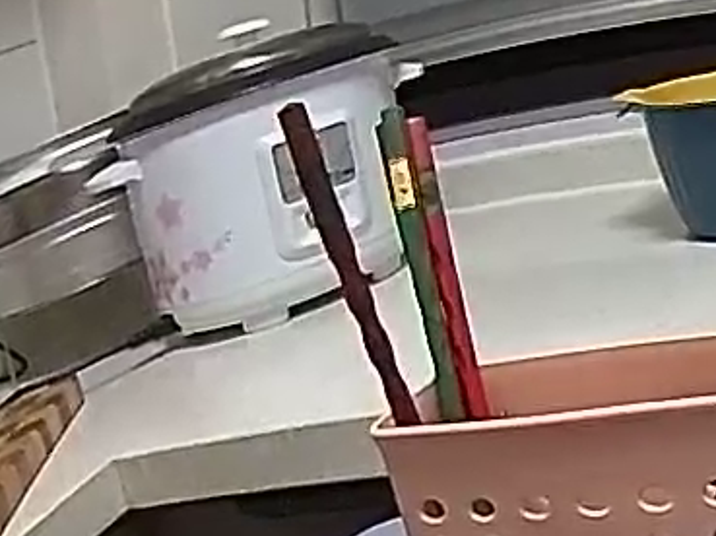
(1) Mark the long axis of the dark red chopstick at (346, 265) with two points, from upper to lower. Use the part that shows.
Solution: (287, 105) and (412, 426)
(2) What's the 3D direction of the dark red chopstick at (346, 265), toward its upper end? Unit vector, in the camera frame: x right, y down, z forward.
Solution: (-0.40, -0.92, -0.02)
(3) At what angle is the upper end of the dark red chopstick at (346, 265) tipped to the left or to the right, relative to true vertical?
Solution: Left by 7°
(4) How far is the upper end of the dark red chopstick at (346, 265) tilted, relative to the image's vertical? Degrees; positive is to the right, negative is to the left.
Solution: -21
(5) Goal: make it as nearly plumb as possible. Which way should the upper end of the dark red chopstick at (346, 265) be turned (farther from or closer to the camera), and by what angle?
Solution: Turn it closer to the camera by 8°
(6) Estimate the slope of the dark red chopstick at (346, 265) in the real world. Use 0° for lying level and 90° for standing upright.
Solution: 79°
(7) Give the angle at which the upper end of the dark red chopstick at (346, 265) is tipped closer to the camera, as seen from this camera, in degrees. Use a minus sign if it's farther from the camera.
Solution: 1
